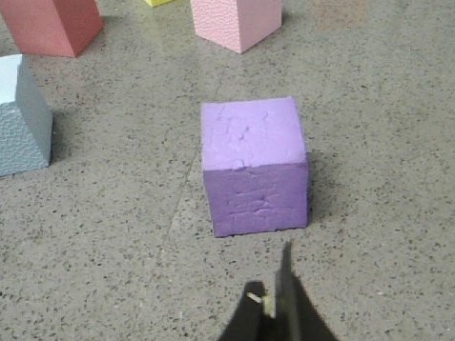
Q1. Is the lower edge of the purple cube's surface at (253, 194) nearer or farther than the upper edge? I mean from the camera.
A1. Farther

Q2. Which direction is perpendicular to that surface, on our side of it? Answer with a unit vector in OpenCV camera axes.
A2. x=0.05, y=0.69, z=-0.73

